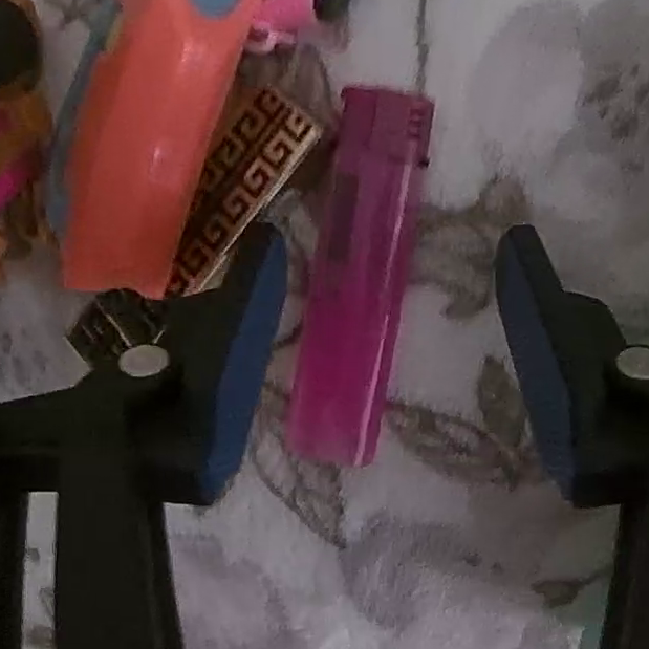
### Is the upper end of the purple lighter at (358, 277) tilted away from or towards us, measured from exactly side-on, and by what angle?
Towards by 8 degrees.

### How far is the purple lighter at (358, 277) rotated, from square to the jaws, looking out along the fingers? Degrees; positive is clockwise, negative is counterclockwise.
10

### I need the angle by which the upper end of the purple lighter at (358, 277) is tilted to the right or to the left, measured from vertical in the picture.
Right by 9 degrees.

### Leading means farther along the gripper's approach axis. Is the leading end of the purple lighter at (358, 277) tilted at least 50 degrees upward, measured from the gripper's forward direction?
Yes.

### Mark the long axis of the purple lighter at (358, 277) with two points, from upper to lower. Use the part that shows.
(388, 89) and (327, 462)

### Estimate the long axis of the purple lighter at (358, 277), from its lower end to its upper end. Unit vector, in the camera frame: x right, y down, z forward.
(0.16, -0.97, -0.21)

